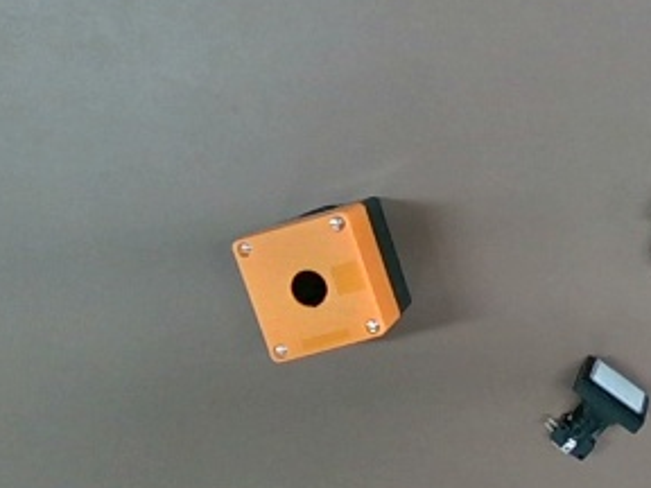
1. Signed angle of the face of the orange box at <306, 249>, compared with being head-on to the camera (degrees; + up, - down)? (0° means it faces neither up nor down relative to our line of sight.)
-12
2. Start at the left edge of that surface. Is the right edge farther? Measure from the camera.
Nope
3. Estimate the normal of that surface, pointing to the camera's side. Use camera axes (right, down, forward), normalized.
[-0.32, 0.19, -0.93]
